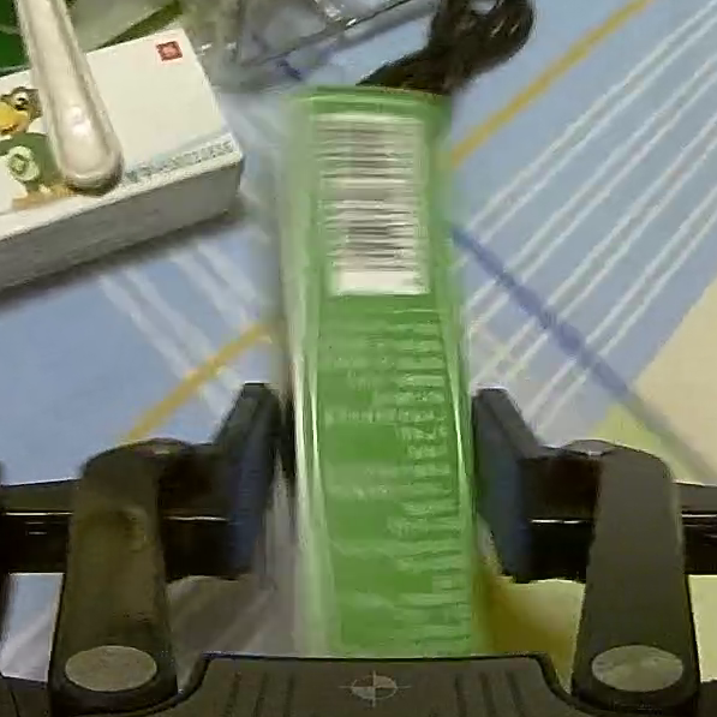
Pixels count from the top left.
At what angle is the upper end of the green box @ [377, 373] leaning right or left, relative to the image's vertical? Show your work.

Ends: upper [362, 83]; lower [392, 660]
Result: Left by 3 deg.

